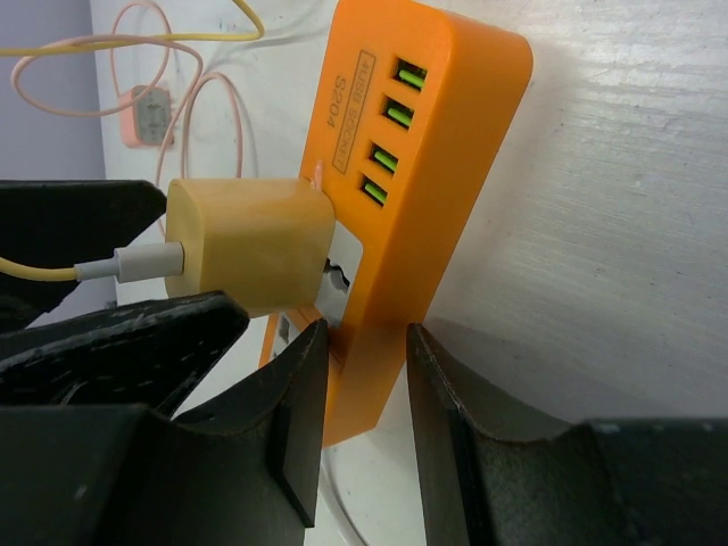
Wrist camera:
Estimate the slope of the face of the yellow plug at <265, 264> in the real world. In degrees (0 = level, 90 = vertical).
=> 90 degrees.
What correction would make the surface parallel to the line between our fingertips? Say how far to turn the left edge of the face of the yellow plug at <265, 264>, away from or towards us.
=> Turn it 38 degrees away from us.
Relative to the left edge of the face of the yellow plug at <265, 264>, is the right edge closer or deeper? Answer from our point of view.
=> Deeper.
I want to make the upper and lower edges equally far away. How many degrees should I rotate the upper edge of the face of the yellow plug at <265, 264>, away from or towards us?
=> Turn it 28 degrees away from us.
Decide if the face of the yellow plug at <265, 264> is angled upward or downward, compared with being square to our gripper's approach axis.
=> Up.
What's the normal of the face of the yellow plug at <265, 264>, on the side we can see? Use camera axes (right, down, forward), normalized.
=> [0.60, 0.44, -0.67]
